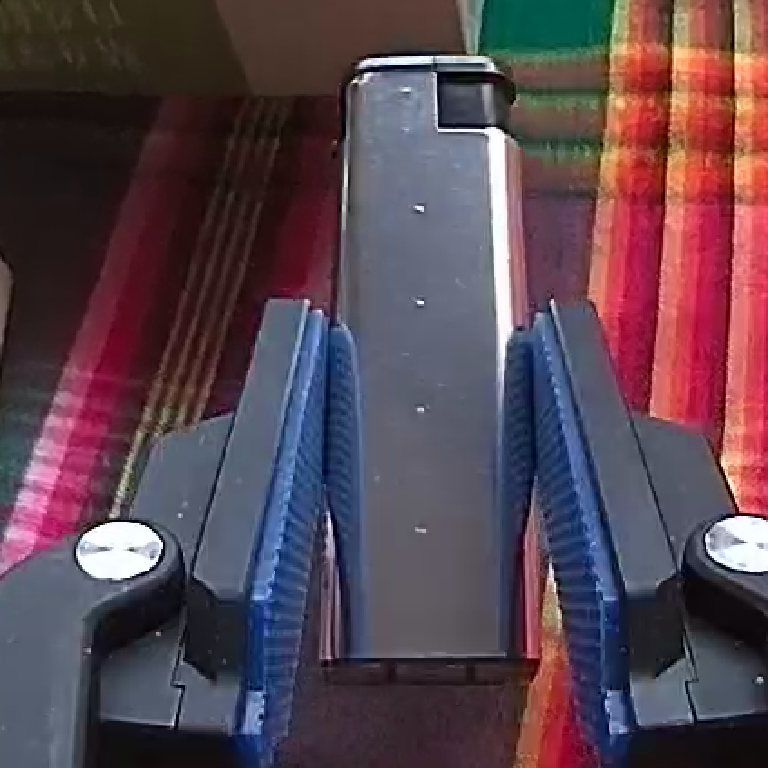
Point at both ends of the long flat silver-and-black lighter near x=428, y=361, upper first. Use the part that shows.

x=432, y=55 and x=422, y=665

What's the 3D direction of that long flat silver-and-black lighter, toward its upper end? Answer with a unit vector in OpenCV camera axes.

[0.03, -0.94, 0.35]

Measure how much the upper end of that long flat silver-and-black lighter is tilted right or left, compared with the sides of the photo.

Right by 1 degree.

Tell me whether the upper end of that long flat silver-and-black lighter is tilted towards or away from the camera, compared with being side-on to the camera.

Away.

